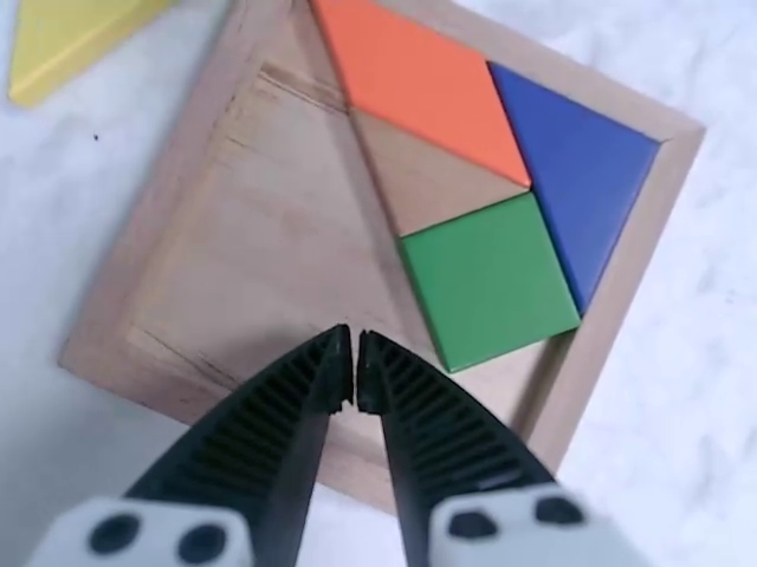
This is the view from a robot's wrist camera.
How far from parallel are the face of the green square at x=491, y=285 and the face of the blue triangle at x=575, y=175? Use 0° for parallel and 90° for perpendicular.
3 deg

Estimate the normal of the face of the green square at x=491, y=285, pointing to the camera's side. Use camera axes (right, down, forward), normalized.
x=0.00, y=-0.05, z=-1.00

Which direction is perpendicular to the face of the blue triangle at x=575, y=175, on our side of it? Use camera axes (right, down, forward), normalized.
x=0.05, y=-0.05, z=-1.00

